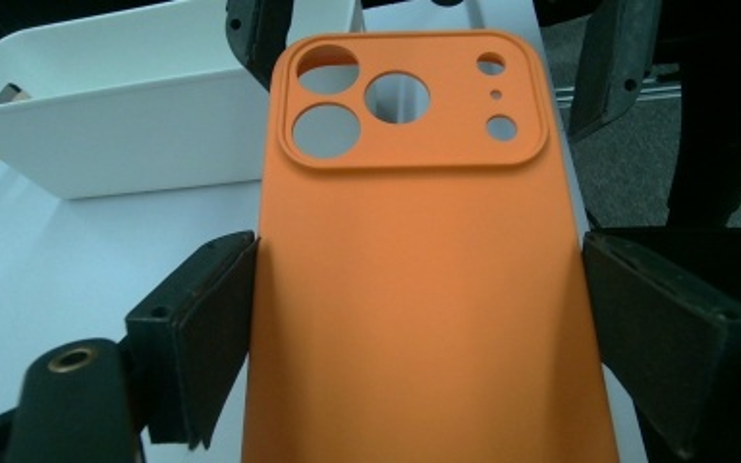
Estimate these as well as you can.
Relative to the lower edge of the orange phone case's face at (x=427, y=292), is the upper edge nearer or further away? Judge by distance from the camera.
further away
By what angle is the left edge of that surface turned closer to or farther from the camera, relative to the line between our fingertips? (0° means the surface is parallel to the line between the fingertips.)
1 degree farther from the camera
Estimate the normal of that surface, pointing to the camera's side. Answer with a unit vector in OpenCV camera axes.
[-0.02, -0.36, -0.93]
